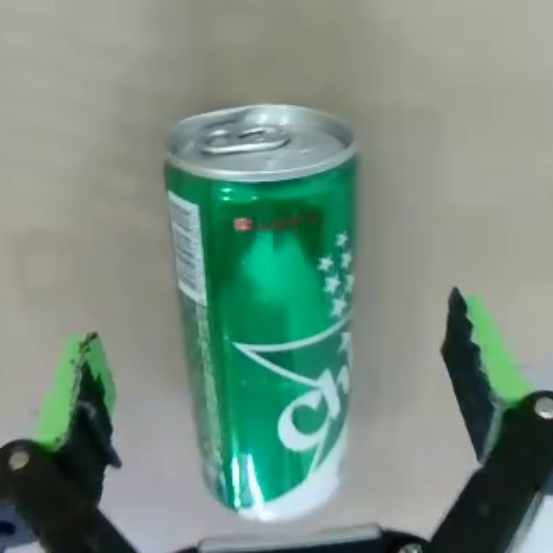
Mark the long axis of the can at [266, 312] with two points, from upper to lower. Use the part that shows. [263, 105] and [267, 520]
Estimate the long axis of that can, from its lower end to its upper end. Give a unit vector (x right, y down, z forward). (0.00, -0.87, -0.50)
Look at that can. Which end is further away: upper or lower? Lower
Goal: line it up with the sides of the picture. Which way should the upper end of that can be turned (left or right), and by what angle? Turn it 1 degree right
